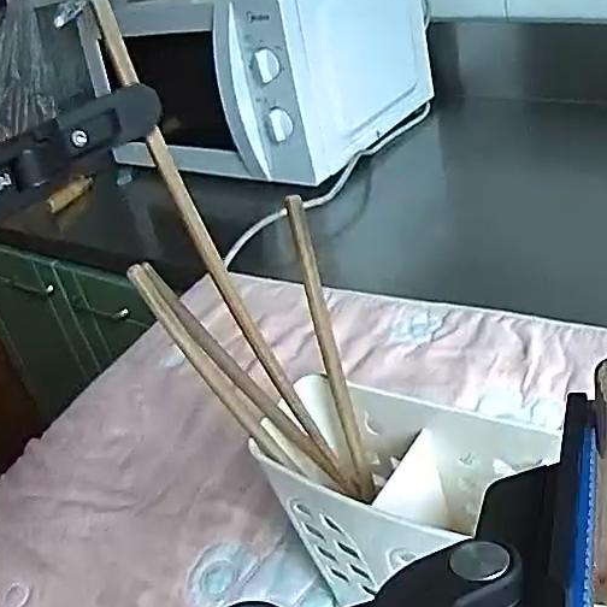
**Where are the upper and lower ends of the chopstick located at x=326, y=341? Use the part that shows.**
x=292, y=195 and x=368, y=485

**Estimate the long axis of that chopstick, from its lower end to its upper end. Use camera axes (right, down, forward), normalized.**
[-0.24, -0.96, -0.13]

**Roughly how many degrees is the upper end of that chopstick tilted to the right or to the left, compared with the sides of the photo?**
Left by 15°

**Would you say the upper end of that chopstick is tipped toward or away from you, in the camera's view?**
Toward

